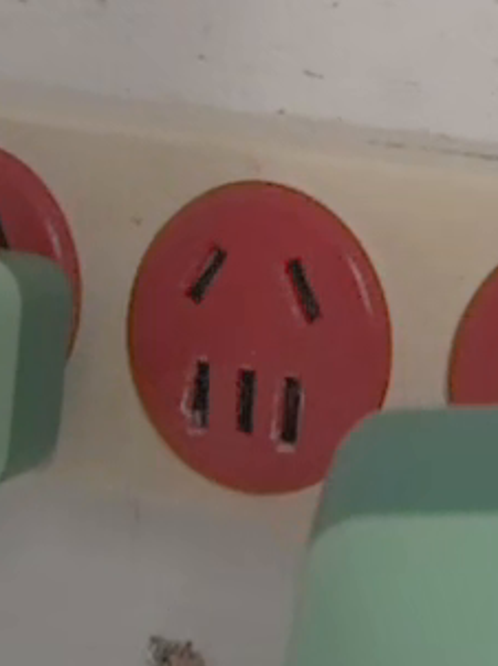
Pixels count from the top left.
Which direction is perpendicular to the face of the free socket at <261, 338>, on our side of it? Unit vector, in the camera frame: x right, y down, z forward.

[-0.44, 0.15, -0.88]

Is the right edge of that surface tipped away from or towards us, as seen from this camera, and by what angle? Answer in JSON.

{"direction": "towards", "degrees": 26}

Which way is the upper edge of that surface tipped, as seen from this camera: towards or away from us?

Towards

